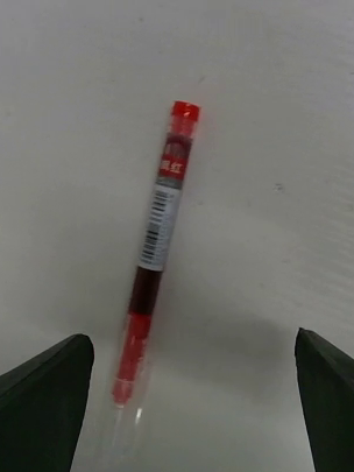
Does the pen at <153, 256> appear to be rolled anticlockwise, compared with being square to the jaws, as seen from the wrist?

no

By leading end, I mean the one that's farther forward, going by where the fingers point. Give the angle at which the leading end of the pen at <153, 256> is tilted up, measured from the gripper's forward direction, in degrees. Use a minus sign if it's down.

55

